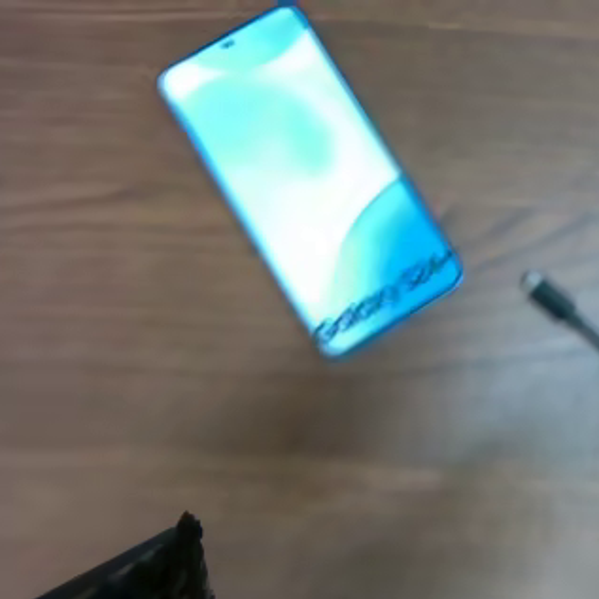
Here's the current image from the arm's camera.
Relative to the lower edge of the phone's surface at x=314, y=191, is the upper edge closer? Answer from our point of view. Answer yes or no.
no

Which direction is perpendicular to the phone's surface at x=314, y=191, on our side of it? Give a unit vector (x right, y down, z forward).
[-0.27, -0.11, -0.96]

